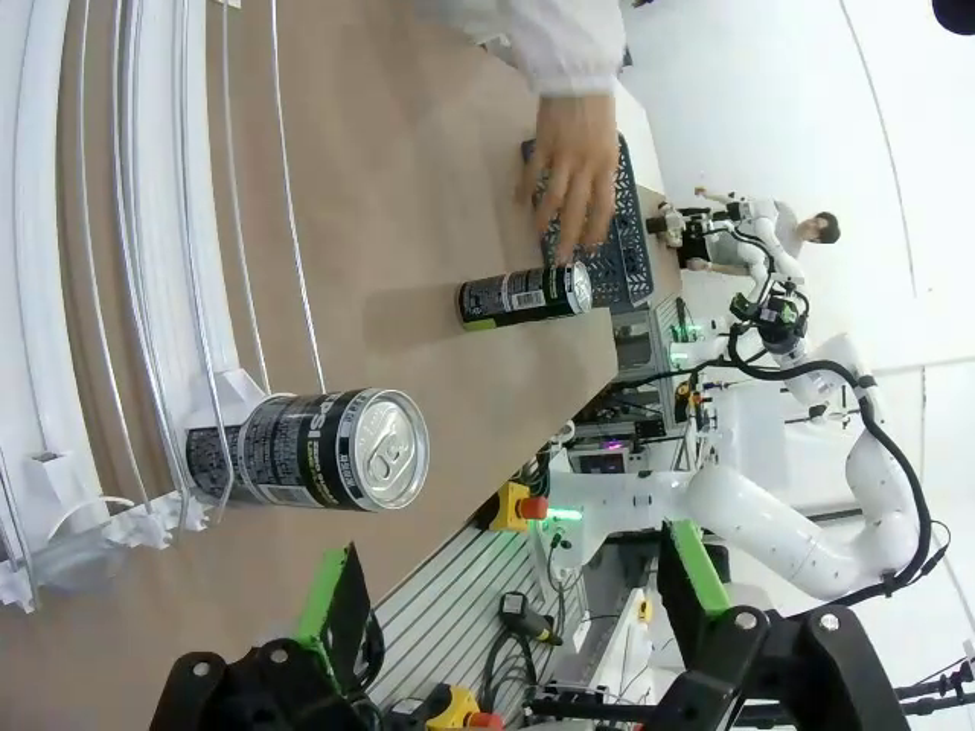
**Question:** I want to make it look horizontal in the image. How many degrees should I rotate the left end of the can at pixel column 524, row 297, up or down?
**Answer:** turn it up by 9 degrees

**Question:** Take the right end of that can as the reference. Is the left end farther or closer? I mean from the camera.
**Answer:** farther

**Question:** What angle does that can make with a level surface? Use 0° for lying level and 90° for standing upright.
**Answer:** 88 degrees

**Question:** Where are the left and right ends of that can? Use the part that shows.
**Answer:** column 458, row 308 and column 591, row 287

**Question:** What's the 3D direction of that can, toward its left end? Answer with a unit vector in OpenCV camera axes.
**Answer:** [-0.89, 0.10, 0.44]

